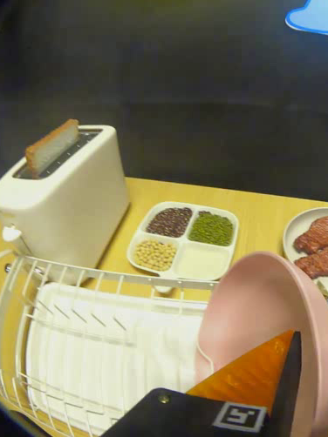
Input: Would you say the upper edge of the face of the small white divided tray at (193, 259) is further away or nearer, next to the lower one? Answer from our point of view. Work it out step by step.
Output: Normal (right, down, forward): (-0.14, -0.75, -0.64)
Result: further away
